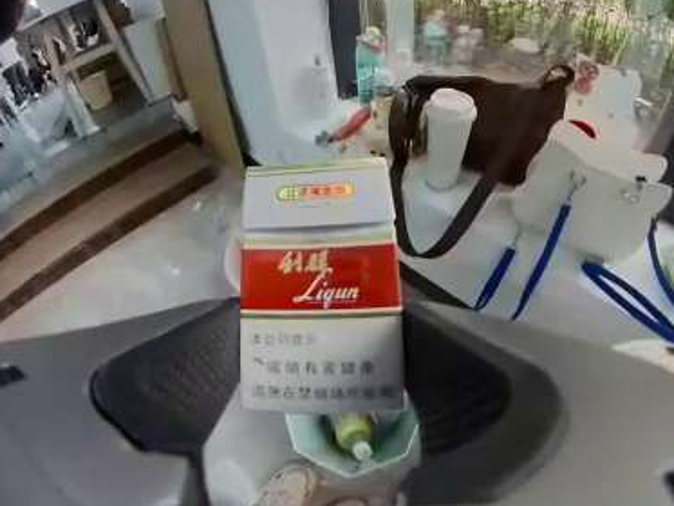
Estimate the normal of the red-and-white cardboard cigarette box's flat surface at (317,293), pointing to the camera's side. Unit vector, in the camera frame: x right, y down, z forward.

[-0.04, -0.09, -1.00]

